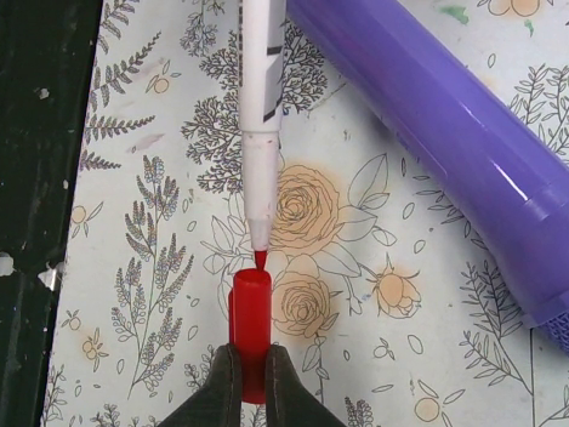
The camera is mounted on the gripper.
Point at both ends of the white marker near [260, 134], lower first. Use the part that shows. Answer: [260, 250] and [260, 0]
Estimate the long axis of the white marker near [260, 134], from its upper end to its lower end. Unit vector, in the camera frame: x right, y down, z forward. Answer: [-0.02, 0.94, 0.35]
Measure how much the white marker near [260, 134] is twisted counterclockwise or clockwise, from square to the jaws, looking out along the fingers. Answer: 0 deg
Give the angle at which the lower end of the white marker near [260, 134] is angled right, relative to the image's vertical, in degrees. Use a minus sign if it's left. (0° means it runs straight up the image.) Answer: 0
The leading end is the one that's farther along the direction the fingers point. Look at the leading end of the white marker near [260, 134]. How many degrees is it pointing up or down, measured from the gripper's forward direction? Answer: 70 deg up
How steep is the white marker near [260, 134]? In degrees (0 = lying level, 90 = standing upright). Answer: 36 deg
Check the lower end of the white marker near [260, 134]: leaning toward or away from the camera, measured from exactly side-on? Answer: away from the camera
